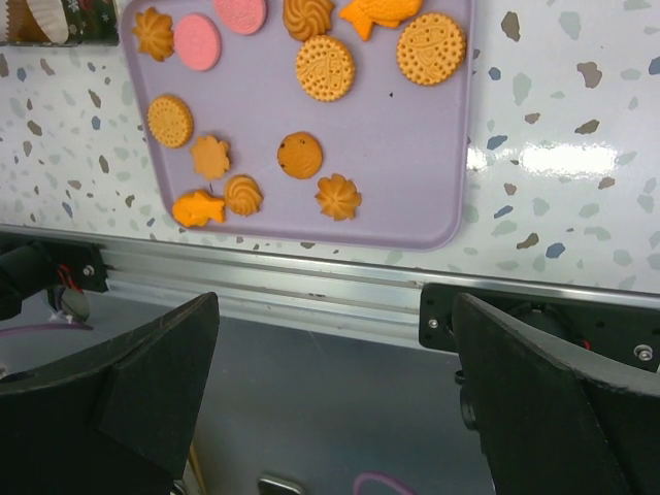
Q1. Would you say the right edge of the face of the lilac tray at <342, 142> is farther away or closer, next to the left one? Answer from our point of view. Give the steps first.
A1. Normal (right, down, forward): (-0.34, 0.42, -0.84)
Result: Closer.

